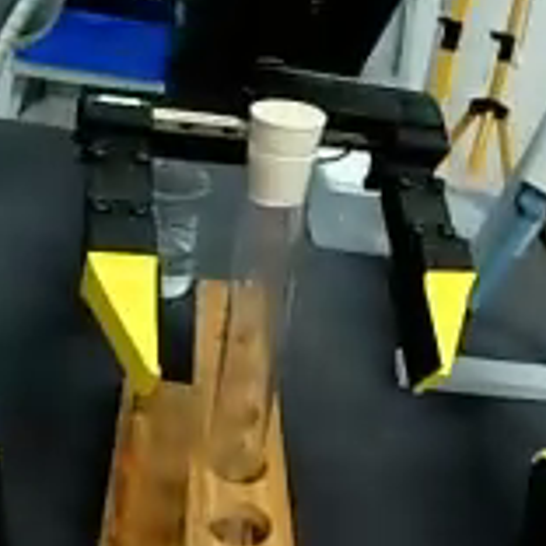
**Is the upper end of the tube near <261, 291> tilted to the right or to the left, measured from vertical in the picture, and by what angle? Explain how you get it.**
Ends: upper <293, 101>; lower <229, 481>
Result: 10 deg to the right

